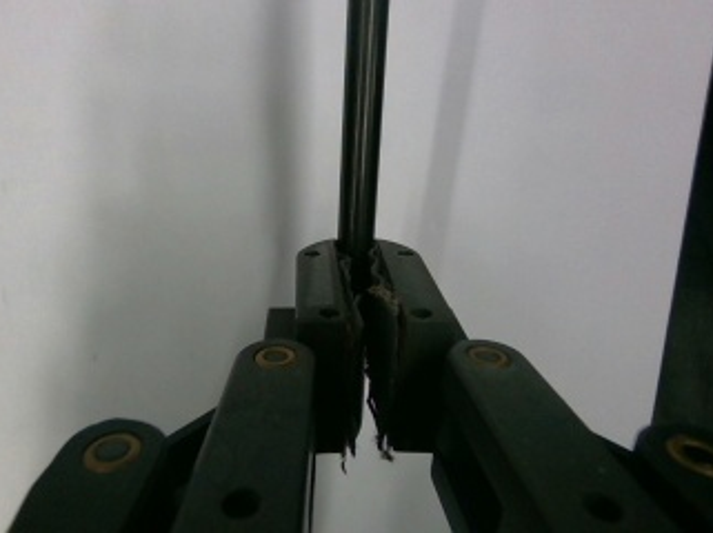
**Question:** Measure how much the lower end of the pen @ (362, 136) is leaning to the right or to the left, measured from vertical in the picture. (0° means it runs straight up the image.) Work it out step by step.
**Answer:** Ends: lower (355, 256); upper (369, 0)
Result: to the left by 3°

